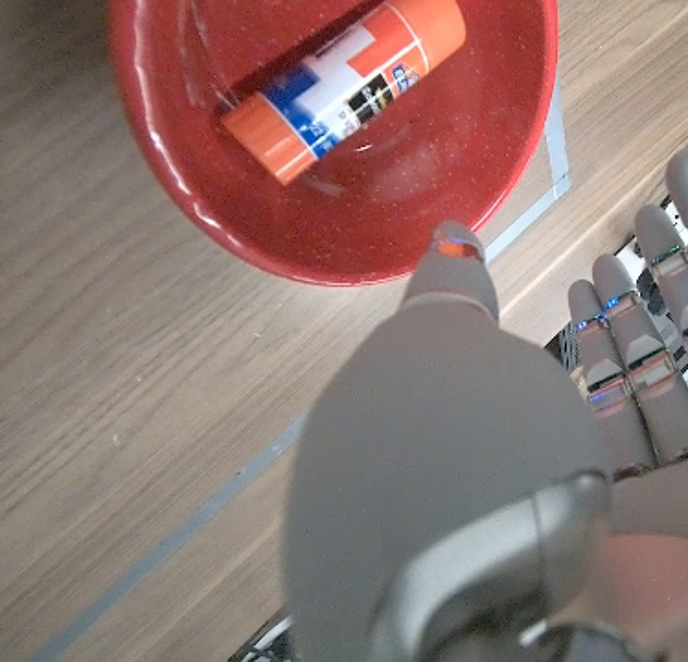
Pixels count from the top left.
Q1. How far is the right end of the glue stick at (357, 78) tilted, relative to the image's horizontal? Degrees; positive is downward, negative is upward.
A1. -31

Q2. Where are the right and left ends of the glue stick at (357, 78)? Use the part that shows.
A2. (461, 14) and (244, 147)

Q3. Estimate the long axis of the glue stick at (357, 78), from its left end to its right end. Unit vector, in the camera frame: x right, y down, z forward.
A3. [0.74, -0.67, -0.05]

